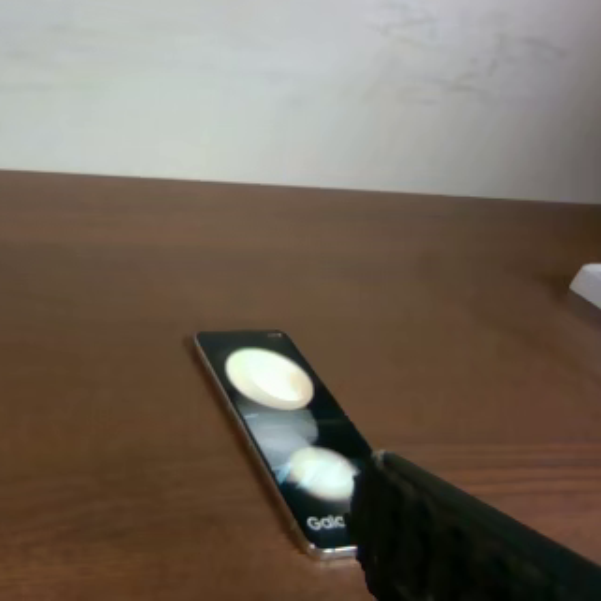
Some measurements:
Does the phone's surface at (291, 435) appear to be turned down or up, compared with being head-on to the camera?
up
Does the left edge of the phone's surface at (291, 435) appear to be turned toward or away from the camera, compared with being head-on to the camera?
toward
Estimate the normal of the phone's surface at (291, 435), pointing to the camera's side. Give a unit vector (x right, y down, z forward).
x=0.31, y=-0.82, z=-0.49
